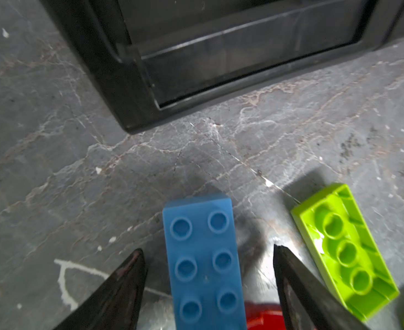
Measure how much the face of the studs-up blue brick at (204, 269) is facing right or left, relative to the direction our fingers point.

7 degrees right.

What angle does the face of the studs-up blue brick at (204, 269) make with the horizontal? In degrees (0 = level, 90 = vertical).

4 degrees.

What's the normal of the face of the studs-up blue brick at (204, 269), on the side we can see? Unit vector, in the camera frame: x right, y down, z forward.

x=0.07, y=-0.06, z=-1.00

